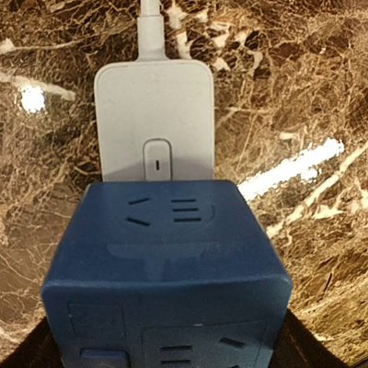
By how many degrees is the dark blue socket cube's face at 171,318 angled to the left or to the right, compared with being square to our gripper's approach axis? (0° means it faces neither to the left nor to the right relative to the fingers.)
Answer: To the right by 2 degrees.
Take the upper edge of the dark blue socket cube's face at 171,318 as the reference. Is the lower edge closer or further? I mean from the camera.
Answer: Further.
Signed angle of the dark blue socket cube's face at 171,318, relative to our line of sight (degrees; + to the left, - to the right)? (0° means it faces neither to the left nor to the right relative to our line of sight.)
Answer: -5
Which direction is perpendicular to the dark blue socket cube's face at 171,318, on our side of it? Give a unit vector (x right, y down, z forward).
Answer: [0.10, 0.38, -0.92]
